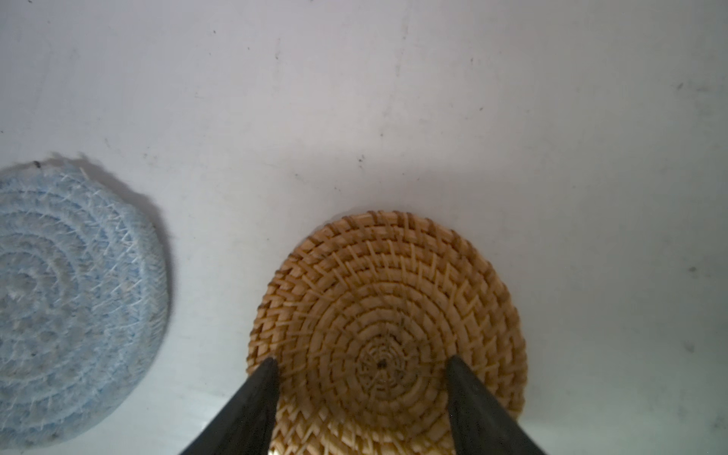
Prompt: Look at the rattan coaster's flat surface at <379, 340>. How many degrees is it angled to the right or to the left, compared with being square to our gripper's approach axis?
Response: 1 degree left

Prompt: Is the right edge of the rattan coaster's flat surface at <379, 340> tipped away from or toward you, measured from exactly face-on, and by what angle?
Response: 3 degrees away

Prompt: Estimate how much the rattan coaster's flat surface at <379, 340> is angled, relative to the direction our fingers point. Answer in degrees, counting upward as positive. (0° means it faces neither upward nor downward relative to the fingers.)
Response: 30

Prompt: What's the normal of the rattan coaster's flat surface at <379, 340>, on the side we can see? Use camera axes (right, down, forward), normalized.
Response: x=0.00, y=-0.05, z=-1.00

